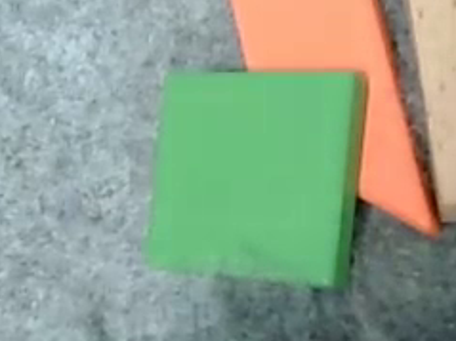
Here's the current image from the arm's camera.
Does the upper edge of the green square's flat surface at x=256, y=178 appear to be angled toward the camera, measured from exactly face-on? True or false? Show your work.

Normal (right, down, forward): (-0.23, -0.29, -0.93)
Result: False

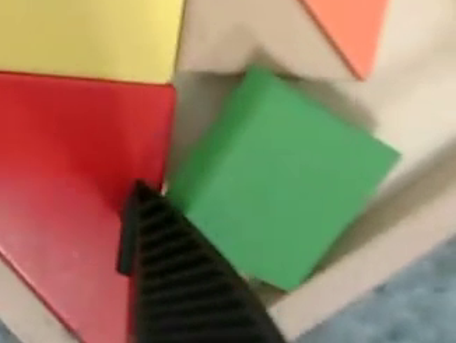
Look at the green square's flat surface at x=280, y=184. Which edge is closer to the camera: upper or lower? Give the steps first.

Normal (right, down, forward): (0.30, 0.41, -0.86)
Result: The upper edge

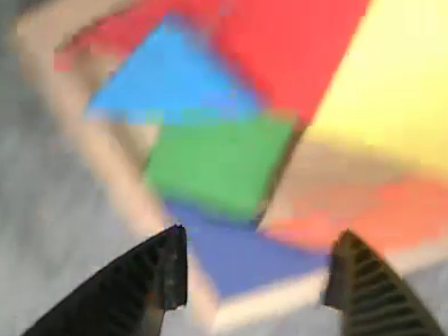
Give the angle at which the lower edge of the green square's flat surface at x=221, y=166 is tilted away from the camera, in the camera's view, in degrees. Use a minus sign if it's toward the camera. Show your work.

Normal (right, down, forward): (-0.07, 0.48, -0.87)
Result: 29

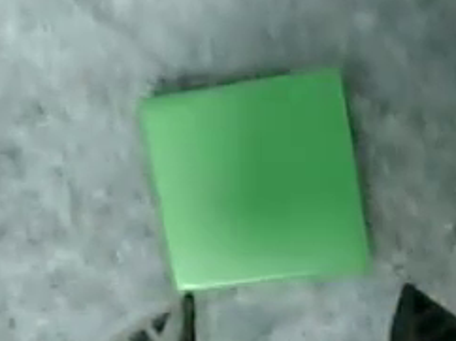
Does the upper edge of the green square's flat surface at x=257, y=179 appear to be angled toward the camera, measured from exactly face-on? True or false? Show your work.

Normal (right, down, forward): (-0.15, 0.14, -0.98)
Result: True

